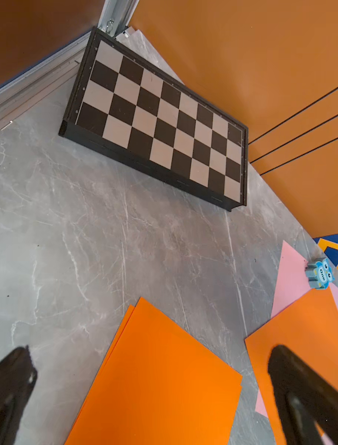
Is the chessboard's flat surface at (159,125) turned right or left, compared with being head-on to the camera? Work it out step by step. Normal (right, down, forward): (0.53, -0.22, -0.82)
Result: Right
